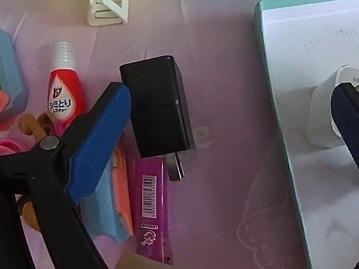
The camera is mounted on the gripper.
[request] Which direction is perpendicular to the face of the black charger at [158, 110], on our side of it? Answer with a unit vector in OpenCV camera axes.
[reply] [-0.12, 0.02, -0.99]
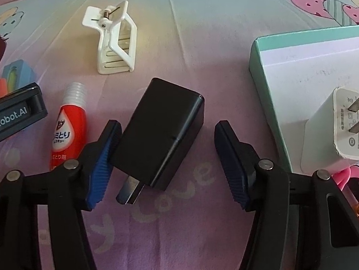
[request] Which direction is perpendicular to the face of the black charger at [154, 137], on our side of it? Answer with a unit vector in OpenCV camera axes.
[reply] [-0.09, -0.23, -0.97]
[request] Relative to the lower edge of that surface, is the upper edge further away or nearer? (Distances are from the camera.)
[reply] further away
